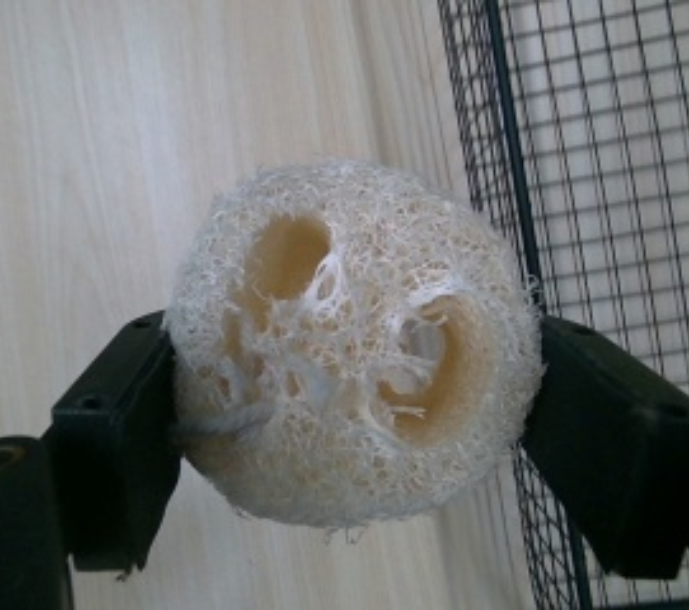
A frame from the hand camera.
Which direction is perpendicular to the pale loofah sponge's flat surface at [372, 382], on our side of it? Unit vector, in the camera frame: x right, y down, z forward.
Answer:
(0.06, -0.11, -0.99)
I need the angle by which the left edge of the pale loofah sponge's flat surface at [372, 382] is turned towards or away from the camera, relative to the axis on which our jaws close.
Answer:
2° away
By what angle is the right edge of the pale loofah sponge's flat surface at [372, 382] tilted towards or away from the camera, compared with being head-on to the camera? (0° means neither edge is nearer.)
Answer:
6° away
